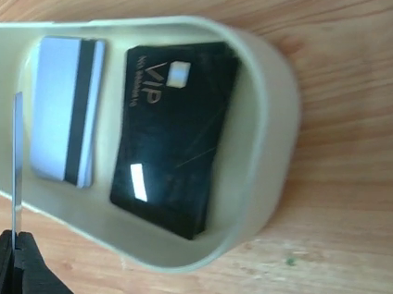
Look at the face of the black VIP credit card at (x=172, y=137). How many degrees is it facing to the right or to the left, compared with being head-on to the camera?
left by 32 degrees
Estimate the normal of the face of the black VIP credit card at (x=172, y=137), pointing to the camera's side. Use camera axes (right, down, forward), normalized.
x=-0.49, y=0.06, z=-0.87
